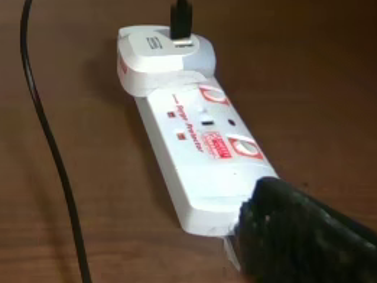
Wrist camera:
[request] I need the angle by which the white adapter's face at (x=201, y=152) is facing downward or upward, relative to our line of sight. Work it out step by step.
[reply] Normal (right, down, forward): x=0.19, y=-0.72, z=-0.67
Result: upward by 46°
